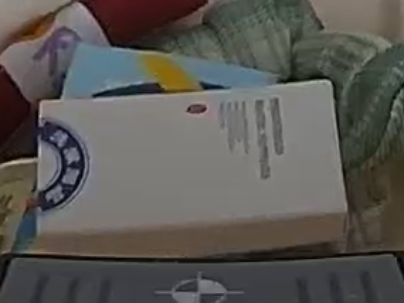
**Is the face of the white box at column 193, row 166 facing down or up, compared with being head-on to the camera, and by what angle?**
up by 23 degrees

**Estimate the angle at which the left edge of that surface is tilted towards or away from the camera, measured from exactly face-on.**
away by 6 degrees

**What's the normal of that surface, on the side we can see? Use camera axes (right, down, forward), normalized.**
(-0.08, -0.41, -0.91)

